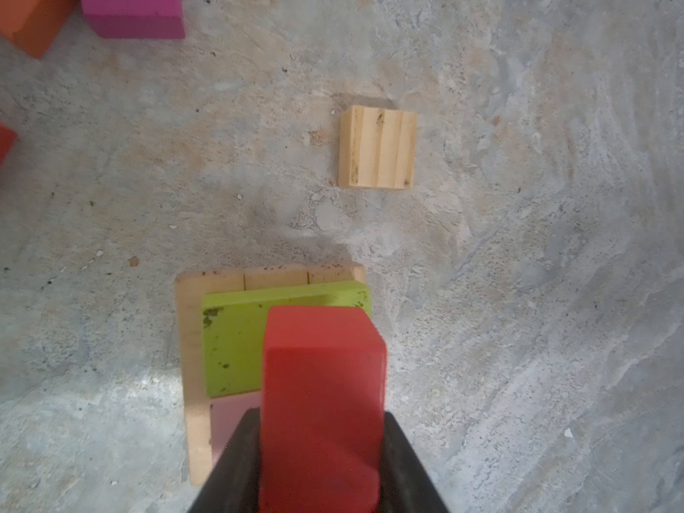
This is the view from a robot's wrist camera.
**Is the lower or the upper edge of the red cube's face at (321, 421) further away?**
Lower.

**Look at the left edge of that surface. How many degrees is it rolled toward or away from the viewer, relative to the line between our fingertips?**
3 degrees toward.

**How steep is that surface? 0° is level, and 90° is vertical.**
11 degrees.

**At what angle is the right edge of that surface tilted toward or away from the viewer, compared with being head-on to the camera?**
6 degrees away.

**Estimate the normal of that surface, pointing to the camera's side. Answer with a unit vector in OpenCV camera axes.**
(0.16, 0.12, -0.98)

